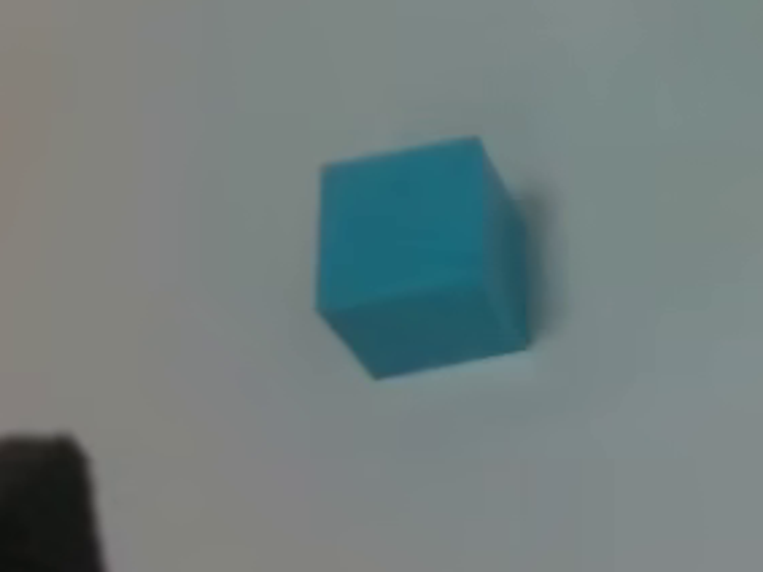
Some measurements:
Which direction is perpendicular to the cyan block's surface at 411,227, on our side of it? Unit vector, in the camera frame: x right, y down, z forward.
[-0.30, -0.49, -0.82]
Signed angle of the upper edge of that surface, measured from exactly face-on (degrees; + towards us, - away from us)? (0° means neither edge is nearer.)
-33
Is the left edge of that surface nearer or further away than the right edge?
Further away.
